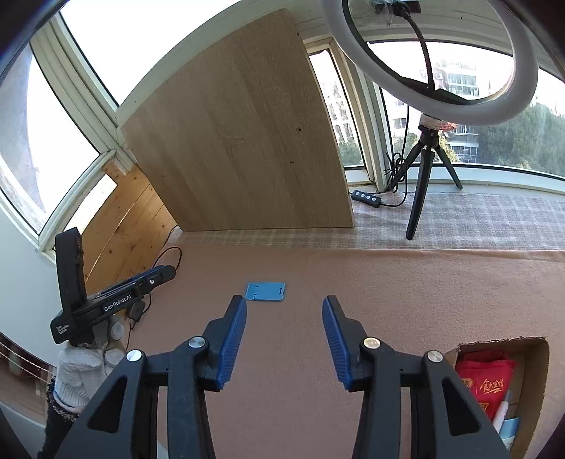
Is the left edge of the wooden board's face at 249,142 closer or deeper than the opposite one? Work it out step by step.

Normal (right, down, forward): (-0.37, 0.65, -0.66)
Result: Deeper

